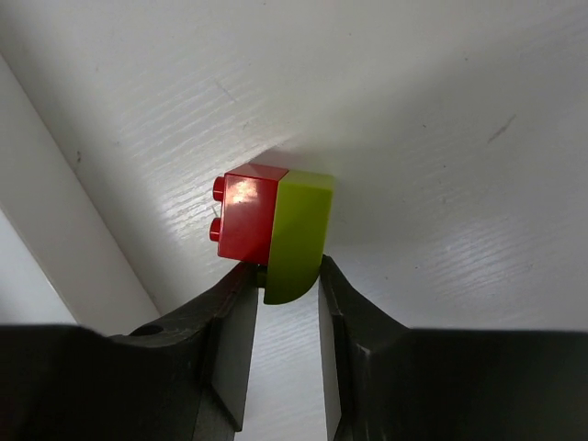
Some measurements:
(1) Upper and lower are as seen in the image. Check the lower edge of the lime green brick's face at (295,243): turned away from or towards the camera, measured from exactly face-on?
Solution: away
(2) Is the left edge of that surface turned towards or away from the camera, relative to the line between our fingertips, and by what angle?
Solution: away by 3 degrees
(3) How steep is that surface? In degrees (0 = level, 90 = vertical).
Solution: 4 degrees
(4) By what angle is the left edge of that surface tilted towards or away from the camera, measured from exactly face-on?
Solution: away by 5 degrees
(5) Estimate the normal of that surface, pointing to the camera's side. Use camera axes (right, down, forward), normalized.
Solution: x=-0.08, y=0.27, z=-0.96
